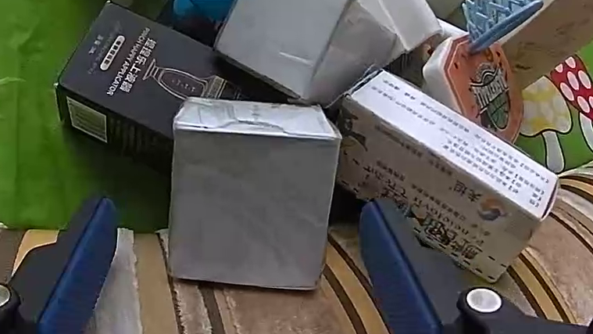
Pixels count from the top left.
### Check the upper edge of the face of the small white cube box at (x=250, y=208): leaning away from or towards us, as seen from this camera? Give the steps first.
Normal (right, down, forward): [0.12, 0.28, -0.95]
Result: Towards.

